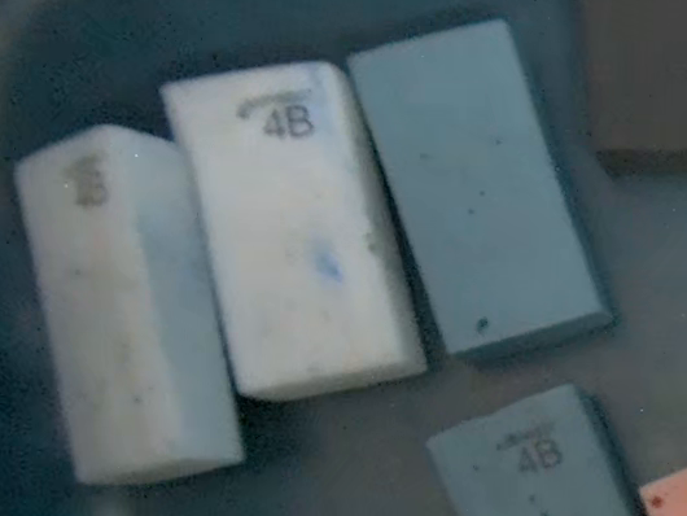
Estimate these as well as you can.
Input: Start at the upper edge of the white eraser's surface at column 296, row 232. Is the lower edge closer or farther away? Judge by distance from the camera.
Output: Closer
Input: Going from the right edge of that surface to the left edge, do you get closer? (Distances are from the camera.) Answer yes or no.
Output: No
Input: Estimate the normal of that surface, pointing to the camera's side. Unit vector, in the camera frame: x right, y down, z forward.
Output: [-0.42, -0.24, -0.87]
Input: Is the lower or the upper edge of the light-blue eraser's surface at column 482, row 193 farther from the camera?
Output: The upper edge
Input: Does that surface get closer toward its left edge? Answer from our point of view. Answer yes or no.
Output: No
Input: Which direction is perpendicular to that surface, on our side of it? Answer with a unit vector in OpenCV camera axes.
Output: [-0.43, -0.24, -0.87]
